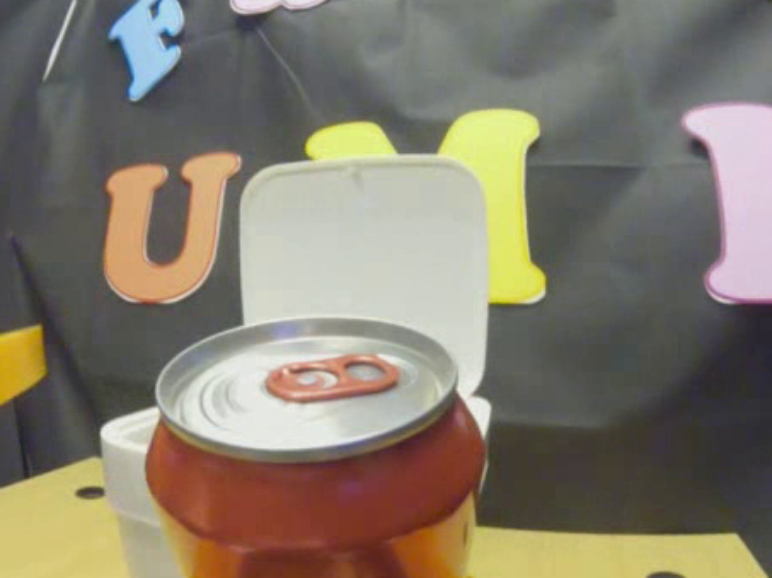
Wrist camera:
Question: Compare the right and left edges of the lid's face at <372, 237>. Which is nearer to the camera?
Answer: The right edge.

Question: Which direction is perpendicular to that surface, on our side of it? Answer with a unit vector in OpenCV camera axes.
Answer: x=-0.28, y=0.06, z=-0.96

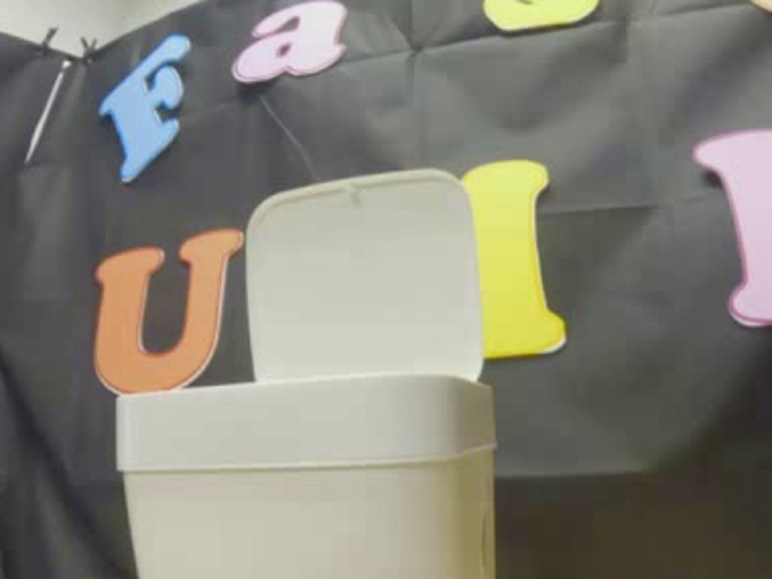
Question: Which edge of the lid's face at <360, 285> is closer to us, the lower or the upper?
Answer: The lower edge.

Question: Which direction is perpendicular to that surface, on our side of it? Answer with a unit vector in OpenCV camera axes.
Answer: x=-0.33, y=-0.15, z=-0.93

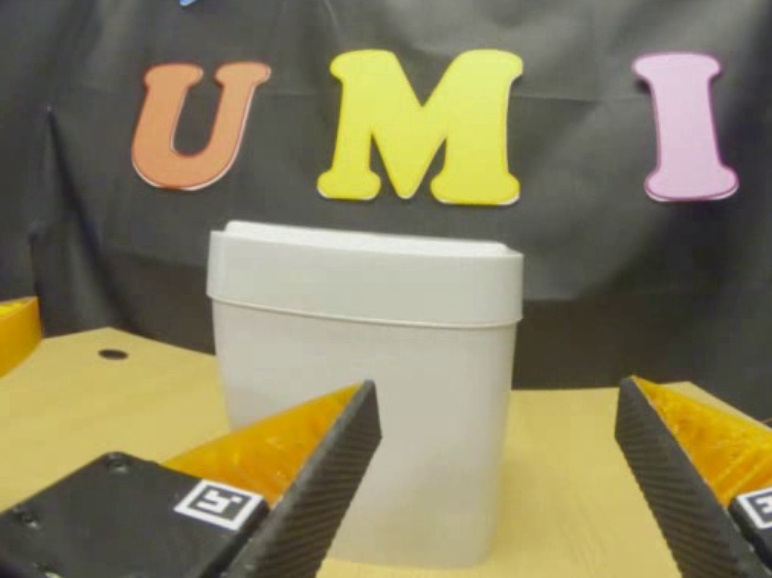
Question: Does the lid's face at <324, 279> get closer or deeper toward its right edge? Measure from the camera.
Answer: Closer.

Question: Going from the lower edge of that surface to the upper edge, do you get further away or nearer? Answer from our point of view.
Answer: Nearer.

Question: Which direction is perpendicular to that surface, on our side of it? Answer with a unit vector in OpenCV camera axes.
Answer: x=-0.13, y=0.19, z=-0.97

